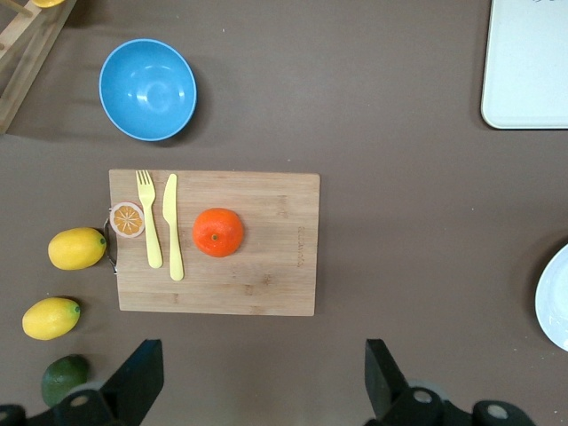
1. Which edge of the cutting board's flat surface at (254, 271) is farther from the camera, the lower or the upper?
Lower.
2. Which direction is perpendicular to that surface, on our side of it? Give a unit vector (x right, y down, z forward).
[-0.01, 0.18, -0.98]
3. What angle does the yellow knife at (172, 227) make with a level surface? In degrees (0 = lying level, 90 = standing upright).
0 degrees.
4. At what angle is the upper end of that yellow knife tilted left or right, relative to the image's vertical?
6 degrees left.
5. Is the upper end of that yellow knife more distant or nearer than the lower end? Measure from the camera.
Nearer.
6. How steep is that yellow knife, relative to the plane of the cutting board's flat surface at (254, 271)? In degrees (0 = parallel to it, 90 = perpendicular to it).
1 degree.
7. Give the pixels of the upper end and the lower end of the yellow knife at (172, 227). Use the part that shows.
(167, 174) and (178, 280)
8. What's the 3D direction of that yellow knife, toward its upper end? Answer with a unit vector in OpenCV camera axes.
[-0.04, -0.99, -0.17]
